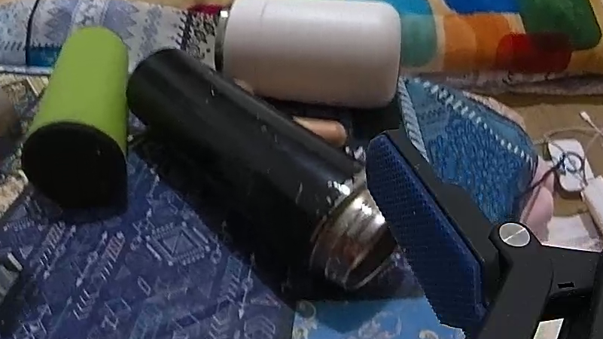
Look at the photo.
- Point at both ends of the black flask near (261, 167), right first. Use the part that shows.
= (383, 264) and (139, 63)
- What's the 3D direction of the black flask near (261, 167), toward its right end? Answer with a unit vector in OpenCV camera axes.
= [0.69, 0.53, -0.50]
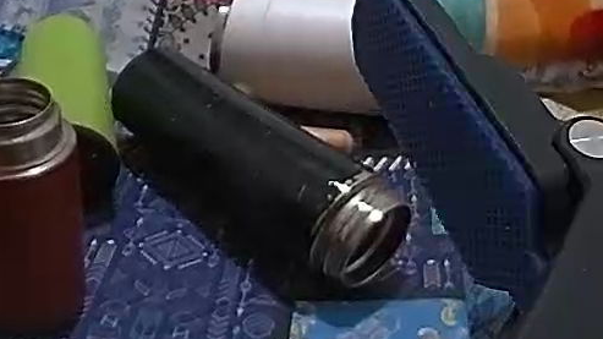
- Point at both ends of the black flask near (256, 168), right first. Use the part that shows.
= (394, 257) and (121, 71)
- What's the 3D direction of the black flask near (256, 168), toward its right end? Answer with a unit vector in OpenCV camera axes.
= [0.70, 0.47, -0.53]
